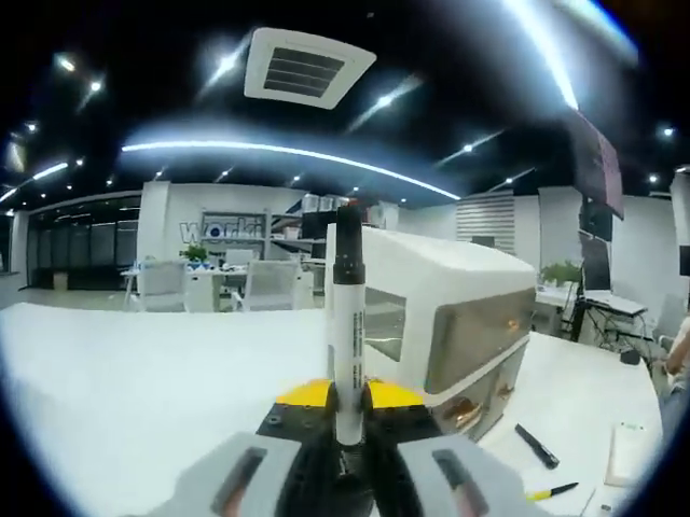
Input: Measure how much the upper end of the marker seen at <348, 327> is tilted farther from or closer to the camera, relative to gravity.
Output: Farther from the camera by 1 degree.
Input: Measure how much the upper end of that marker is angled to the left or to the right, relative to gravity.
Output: To the left by 2 degrees.
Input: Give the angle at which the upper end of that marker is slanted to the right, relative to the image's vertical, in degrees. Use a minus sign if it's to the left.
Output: 1
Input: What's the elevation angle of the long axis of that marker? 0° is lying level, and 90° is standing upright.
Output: 88 degrees.
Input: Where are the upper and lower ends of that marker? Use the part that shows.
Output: <350, 206> and <347, 447>
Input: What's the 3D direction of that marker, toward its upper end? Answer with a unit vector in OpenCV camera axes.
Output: x=0.01, y=-1.00, z=0.00
